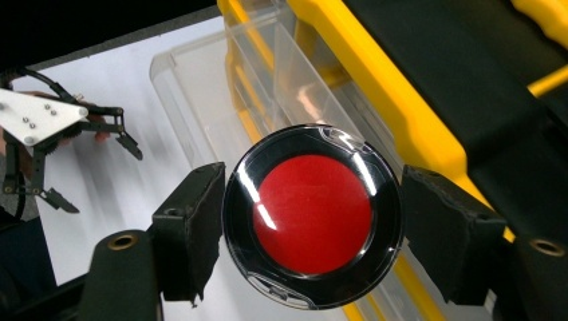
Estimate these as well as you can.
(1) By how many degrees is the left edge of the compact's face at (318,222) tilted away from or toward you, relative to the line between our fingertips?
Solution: toward by 2 deg
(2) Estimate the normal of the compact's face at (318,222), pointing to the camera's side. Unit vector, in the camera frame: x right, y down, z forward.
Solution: x=0.04, y=-0.07, z=-1.00
